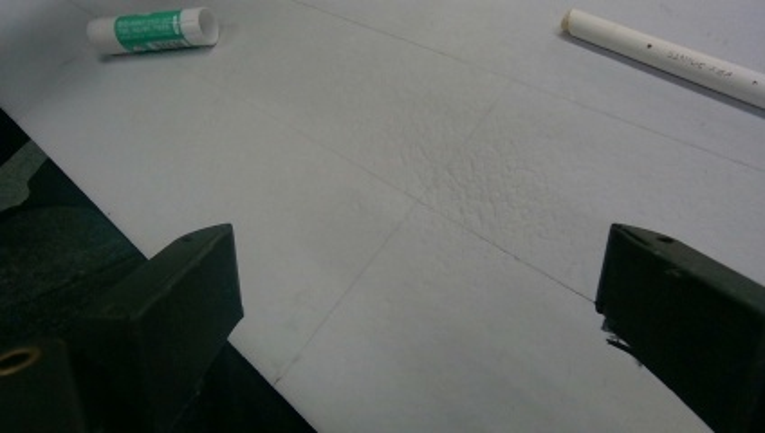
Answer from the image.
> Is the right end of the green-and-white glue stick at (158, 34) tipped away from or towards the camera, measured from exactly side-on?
towards
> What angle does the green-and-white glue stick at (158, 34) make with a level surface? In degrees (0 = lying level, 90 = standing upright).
3°
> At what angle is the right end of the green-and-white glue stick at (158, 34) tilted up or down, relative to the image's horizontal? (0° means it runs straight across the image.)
3° up
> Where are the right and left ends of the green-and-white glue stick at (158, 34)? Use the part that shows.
(219, 30) and (88, 38)
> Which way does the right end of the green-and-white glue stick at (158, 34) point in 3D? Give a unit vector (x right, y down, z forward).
x=0.98, y=0.04, z=-0.19
